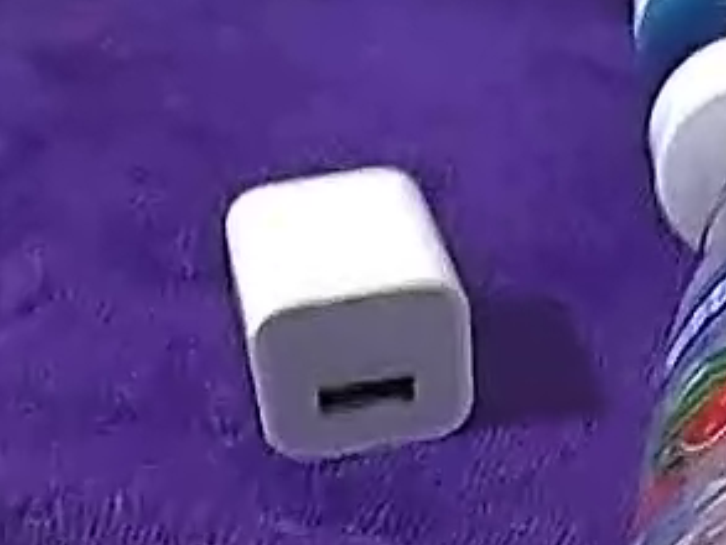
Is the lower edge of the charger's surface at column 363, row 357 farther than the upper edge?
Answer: yes
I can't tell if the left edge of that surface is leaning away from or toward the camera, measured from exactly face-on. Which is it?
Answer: toward
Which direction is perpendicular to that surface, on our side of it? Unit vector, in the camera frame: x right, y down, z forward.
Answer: x=0.17, y=0.51, z=-0.84
